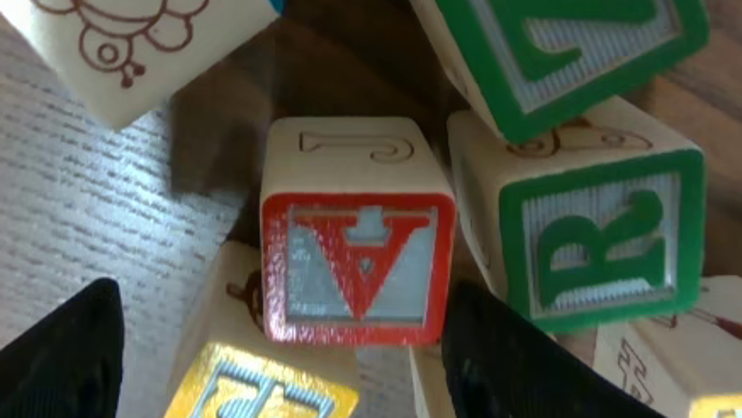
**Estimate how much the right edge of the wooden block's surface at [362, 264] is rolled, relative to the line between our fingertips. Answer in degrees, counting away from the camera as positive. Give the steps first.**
Normal (right, down, forward): (0.11, 0.50, -0.86)
Line between the fingertips: (0.99, 0.00, 0.16)
Result: -2

